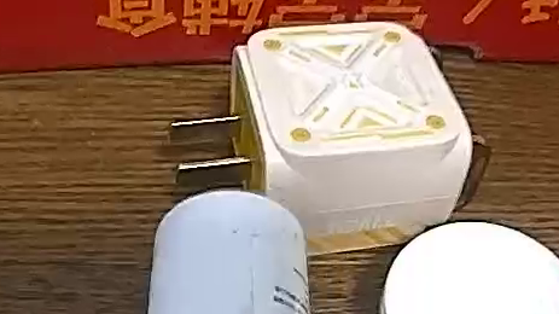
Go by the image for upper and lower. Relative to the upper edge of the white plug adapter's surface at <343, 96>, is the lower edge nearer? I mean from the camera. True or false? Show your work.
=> Normal (right, down, forward): (0.08, -0.68, -0.73)
Result: True
